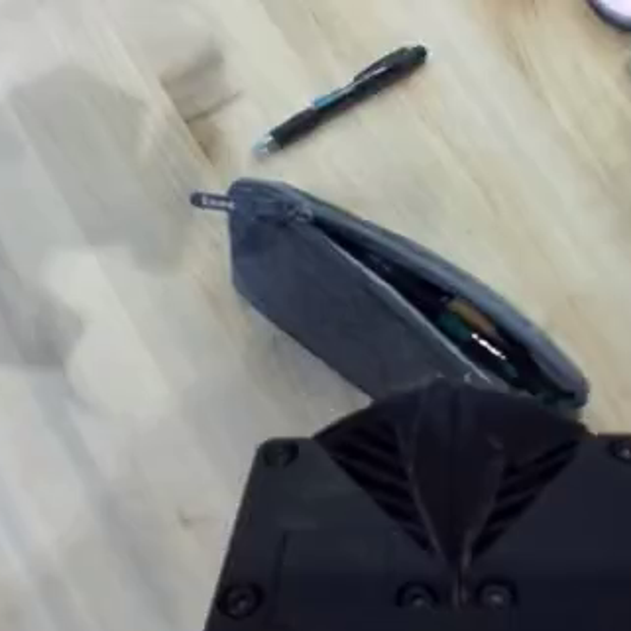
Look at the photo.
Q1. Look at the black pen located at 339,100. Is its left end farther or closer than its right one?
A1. closer

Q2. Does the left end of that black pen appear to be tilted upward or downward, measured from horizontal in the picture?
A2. downward

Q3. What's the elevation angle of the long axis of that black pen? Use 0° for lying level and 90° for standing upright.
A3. 0 deg

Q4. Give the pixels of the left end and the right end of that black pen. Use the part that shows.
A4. 254,152 and 424,48

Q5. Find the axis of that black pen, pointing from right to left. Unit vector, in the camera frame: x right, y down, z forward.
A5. x=-0.81, y=0.57, z=-0.12

